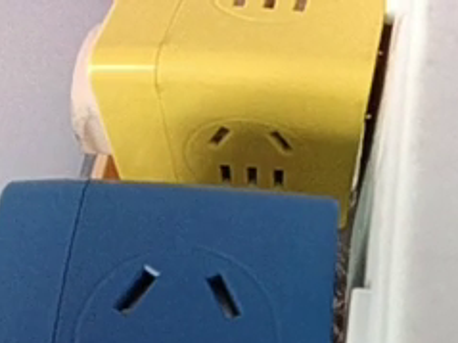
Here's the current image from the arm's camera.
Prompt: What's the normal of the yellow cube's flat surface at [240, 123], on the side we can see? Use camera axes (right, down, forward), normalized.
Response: x=-0.24, y=0.72, z=-0.66

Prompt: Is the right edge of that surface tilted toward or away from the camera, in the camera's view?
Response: Toward the camera

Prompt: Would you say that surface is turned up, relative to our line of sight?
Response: No

